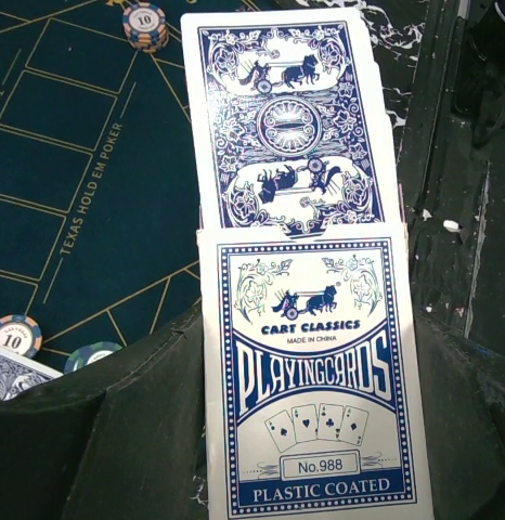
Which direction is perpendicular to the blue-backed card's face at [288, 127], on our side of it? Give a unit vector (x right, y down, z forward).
(-0.05, -0.21, -0.98)

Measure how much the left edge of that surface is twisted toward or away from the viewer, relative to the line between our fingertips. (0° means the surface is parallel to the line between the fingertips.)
toward the viewer by 6 degrees

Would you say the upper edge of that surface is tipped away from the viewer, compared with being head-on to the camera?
yep

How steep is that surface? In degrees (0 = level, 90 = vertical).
4 degrees

